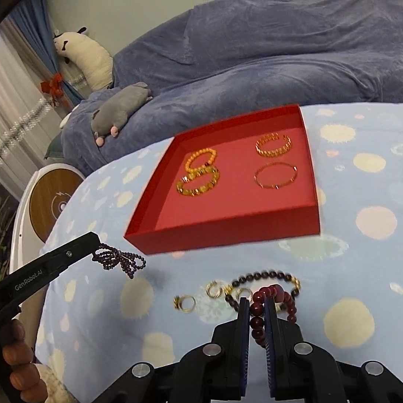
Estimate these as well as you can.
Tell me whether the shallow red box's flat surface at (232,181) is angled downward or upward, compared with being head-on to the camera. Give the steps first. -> Normal (right, down, forward): [-0.45, -0.65, -0.61]
Result: Upward
